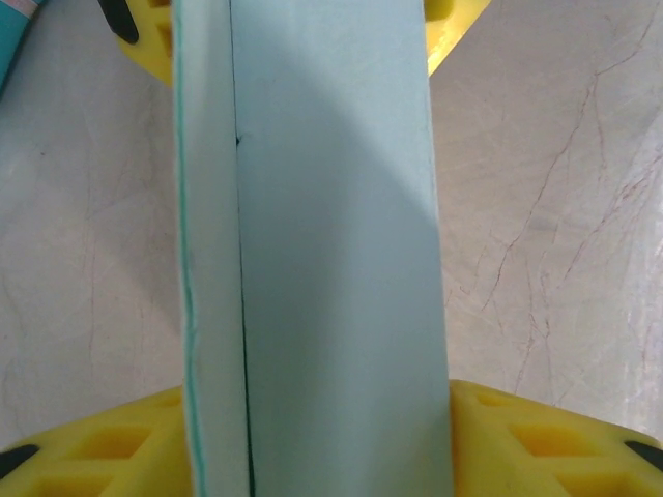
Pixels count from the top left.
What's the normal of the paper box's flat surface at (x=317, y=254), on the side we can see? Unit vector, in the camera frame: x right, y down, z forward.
[0.16, -0.07, -0.99]
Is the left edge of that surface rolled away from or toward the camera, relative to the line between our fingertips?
toward
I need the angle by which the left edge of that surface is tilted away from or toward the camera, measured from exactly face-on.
7 degrees toward
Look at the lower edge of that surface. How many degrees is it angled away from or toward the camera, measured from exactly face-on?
3 degrees toward
